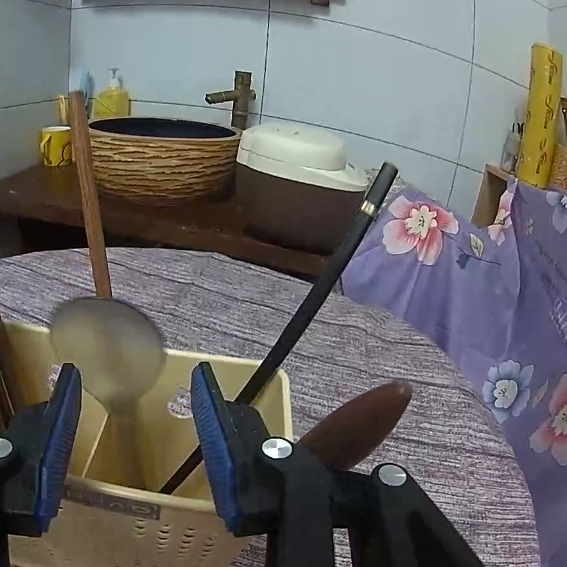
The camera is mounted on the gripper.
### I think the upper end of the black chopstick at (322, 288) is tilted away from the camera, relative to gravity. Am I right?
Yes

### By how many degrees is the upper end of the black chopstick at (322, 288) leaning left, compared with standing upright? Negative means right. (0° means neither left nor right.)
-19

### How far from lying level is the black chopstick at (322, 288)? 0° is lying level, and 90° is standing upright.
58°

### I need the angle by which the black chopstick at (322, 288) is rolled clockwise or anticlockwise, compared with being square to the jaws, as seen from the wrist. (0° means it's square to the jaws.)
Clockwise by 30°

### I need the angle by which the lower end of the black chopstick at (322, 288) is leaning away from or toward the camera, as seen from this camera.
0°

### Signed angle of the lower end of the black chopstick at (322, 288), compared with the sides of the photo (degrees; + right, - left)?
-32

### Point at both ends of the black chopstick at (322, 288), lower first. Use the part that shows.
(238, 406) and (392, 163)

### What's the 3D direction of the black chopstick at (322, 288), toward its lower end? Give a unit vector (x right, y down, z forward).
x=-0.55, y=0.83, z=0.04

